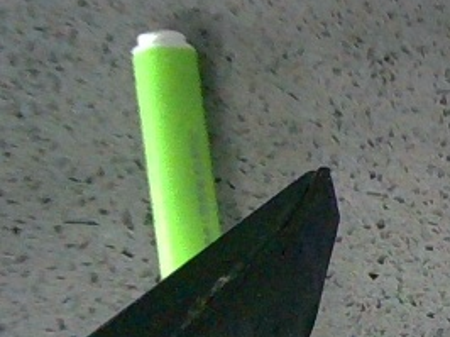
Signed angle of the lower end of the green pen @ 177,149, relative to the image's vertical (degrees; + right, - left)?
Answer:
8
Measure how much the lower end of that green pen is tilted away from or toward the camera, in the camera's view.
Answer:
Toward the camera by 8°.
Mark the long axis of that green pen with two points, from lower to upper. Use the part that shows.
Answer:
193,270 and 161,31
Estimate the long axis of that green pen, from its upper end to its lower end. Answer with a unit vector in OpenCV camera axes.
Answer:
x=0.16, y=0.98, z=-0.10
